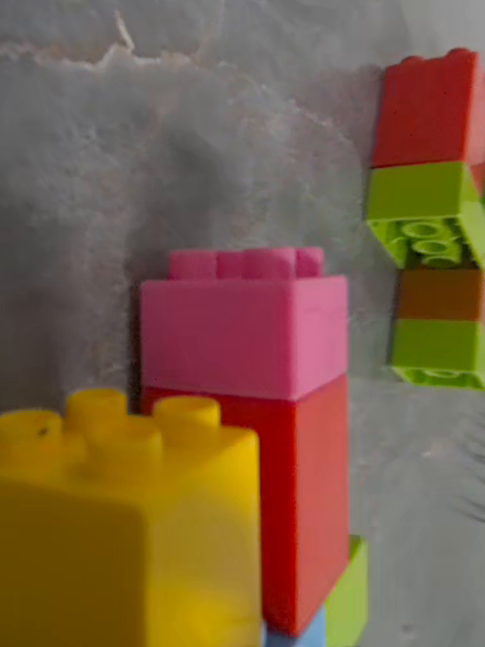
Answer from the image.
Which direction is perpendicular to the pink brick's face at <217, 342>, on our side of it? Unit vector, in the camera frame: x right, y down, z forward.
(-0.46, 0.09, -0.89)
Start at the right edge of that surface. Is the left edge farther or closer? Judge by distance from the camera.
farther
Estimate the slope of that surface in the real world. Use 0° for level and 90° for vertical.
88 deg
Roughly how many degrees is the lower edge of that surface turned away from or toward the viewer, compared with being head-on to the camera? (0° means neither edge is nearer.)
away by 8 deg
